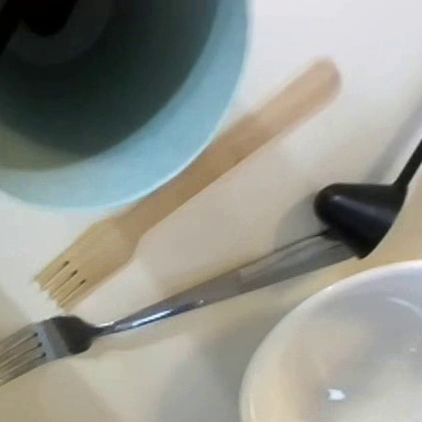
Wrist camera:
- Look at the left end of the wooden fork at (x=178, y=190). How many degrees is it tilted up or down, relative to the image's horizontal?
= 38° down
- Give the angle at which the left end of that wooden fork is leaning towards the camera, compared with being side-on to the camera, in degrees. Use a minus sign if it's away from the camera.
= -3
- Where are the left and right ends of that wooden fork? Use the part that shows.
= (x=45, y=293) and (x=336, y=67)
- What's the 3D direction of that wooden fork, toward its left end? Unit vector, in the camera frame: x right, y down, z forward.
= x=-0.79, y=0.61, z=0.03
